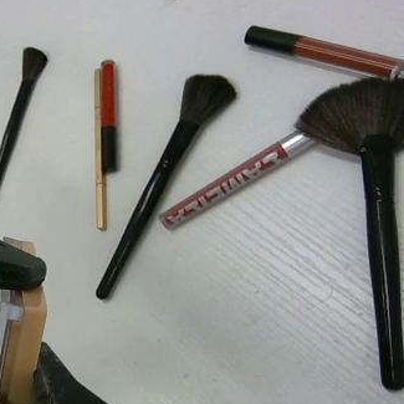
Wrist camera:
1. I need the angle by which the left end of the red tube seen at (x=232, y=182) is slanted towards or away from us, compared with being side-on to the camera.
away from us by 2°
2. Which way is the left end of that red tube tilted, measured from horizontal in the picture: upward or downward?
downward
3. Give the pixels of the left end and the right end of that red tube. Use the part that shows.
(x=162, y=223) and (x=311, y=134)
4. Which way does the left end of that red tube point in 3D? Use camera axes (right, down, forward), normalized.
x=-0.85, y=0.52, z=0.09
